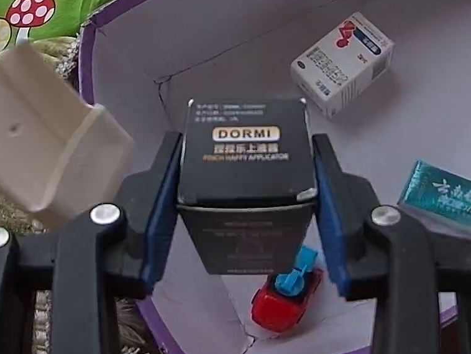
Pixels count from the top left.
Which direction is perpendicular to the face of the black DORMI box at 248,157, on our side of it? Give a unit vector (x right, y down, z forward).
[-0.06, -0.52, -0.85]
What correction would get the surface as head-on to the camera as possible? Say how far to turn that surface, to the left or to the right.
turn it 2° to the right
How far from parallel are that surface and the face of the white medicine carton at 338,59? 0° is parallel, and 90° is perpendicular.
25°
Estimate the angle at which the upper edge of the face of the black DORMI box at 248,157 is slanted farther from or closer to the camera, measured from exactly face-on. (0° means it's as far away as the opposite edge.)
34° farther from the camera
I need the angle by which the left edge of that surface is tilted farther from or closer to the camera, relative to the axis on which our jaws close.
2° farther from the camera
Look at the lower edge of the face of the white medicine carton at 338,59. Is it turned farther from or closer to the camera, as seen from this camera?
closer to the camera
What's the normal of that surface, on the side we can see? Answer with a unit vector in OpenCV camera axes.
[-0.28, -0.16, -0.95]
